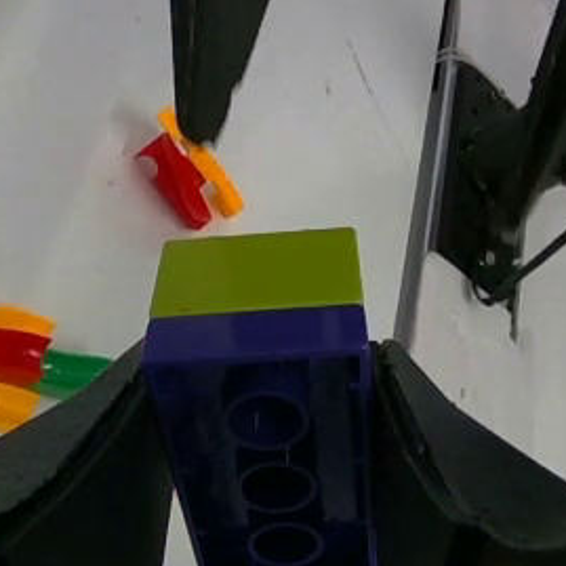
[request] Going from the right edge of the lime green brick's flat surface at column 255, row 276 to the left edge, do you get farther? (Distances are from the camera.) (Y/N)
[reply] Y
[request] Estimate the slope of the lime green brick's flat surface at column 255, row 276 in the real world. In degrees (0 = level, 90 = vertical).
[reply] 51 degrees
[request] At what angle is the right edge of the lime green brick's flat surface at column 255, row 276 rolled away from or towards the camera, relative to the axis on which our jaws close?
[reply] Towards by 4 degrees
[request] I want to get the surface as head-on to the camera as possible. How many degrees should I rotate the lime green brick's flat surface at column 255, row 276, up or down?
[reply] Turn it down by 51 degrees
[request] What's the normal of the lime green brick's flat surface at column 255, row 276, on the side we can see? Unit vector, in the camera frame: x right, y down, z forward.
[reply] [-0.08, -0.77, -0.63]
